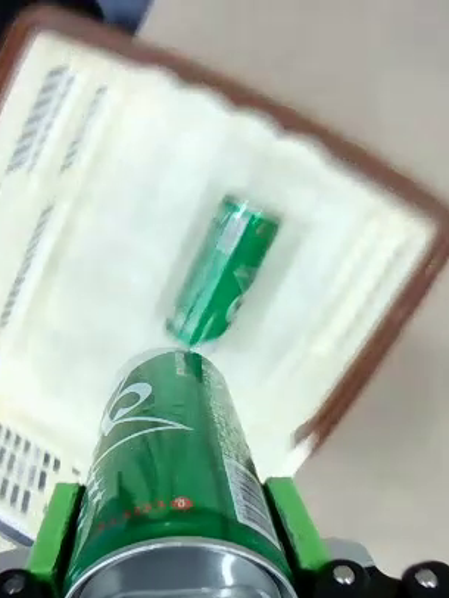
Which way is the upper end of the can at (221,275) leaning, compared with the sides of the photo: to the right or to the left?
Right
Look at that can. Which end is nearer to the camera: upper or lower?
The upper end
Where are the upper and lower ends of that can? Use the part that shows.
(256,206) and (186,344)
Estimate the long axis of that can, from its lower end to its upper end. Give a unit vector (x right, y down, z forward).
(0.44, -0.86, -0.25)
